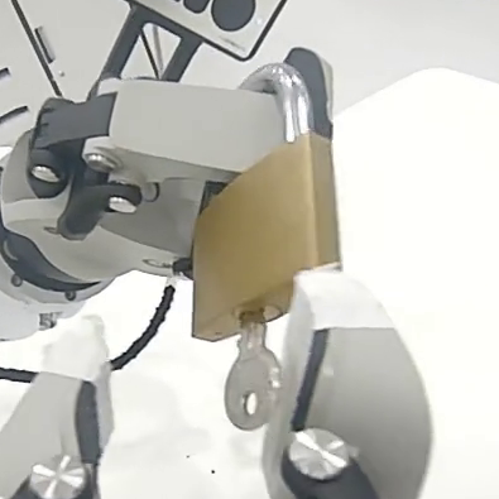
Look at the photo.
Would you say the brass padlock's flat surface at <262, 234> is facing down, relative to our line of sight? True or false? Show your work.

Normal (right, down, forward): x=-0.78, y=-0.23, z=-0.58
Result: false

